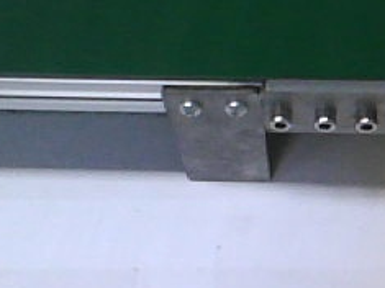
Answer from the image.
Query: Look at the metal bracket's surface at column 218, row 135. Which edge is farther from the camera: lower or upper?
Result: The lower edge.
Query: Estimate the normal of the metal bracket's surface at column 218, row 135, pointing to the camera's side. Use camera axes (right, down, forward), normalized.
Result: x=-0.08, y=0.88, z=-0.47
